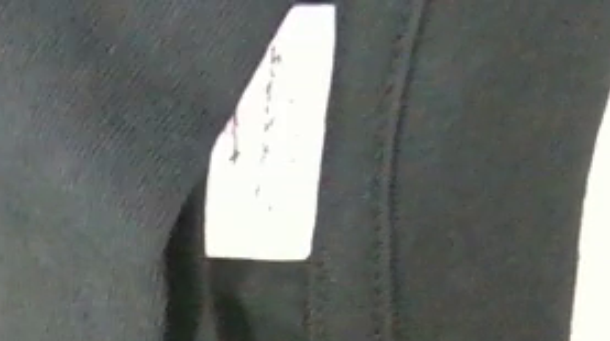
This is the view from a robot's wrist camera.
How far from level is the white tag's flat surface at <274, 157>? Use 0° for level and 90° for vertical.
2°

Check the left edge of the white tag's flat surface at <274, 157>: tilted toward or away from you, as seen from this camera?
away

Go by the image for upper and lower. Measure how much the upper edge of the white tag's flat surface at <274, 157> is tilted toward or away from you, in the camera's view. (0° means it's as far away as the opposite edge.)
toward by 3°

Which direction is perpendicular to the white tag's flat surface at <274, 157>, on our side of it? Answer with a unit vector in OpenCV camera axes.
x=-0.11, y=0.07, z=-0.99

